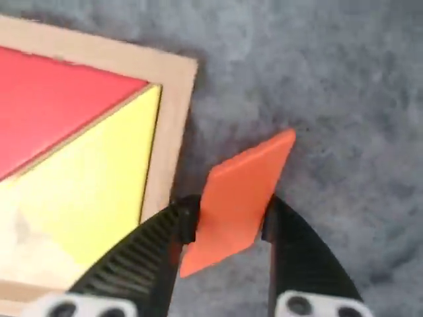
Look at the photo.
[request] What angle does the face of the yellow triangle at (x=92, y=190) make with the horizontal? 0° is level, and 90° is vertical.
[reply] 1 degree.
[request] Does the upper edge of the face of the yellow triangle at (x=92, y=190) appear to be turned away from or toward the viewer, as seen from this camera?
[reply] Toward.
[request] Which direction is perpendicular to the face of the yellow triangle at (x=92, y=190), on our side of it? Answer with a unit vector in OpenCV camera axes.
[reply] (0.00, 0.34, -0.94)
